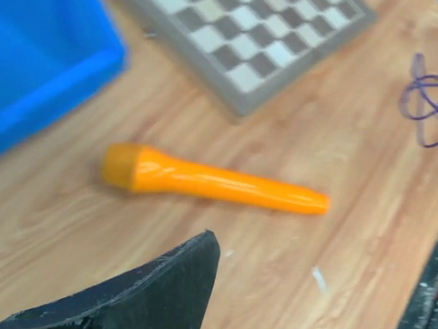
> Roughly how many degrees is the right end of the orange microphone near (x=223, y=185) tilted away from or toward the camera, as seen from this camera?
away by 12 deg
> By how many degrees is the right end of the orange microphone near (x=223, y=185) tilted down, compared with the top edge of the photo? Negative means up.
11
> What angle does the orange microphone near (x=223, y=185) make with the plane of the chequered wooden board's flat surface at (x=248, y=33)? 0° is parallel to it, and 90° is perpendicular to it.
5 deg
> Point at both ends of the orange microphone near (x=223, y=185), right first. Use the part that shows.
(x=328, y=205) and (x=103, y=162)
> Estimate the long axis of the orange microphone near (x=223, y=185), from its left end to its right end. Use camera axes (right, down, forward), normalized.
[0.96, 0.21, 0.17]
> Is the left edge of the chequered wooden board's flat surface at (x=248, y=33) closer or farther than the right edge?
closer
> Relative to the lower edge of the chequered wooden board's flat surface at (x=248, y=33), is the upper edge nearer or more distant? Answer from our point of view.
more distant
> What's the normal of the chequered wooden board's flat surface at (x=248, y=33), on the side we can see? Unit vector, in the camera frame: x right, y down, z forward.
[0.14, -0.38, -0.92]
